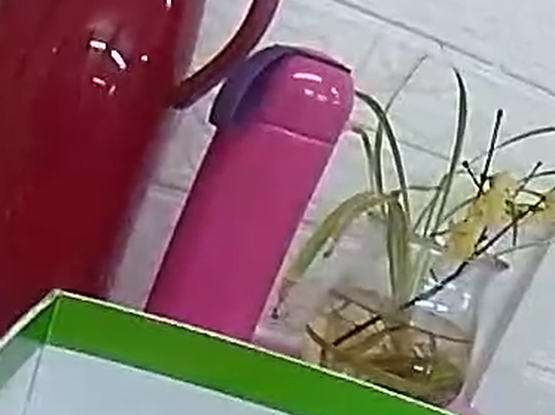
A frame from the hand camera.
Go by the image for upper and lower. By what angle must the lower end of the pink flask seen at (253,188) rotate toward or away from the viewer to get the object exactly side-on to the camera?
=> Turn it toward the viewer by 6 deg.
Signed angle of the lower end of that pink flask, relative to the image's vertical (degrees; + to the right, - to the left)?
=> -20
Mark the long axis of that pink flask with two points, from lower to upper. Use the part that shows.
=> (204,329) and (308,50)
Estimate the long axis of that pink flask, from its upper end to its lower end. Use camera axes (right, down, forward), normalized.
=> x=-0.30, y=0.95, z=0.11
